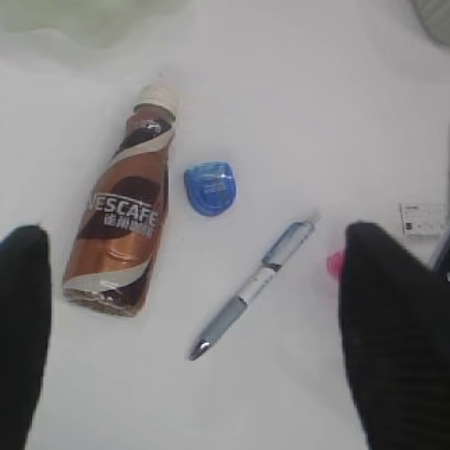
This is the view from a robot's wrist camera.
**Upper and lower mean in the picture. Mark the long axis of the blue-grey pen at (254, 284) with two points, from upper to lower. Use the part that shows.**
(314, 212) and (191, 360)

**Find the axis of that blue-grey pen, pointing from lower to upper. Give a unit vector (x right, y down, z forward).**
x=0.64, y=-0.70, z=0.32

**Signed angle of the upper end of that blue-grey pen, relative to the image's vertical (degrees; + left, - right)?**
-40

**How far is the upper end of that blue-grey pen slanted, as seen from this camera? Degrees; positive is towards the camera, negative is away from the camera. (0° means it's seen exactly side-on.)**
-17

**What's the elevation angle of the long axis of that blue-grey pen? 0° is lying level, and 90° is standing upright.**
0 deg.

